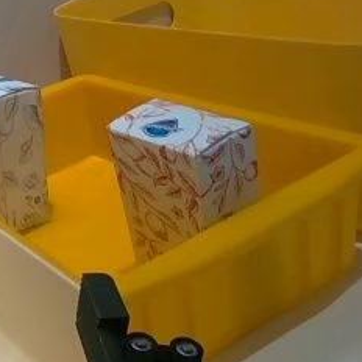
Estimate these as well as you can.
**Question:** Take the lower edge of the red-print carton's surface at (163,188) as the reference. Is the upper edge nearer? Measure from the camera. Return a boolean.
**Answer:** True

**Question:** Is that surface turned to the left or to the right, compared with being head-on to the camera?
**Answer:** To the left.

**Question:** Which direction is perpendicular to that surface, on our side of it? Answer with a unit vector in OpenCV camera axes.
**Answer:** x=-0.69, y=0.44, z=-0.58

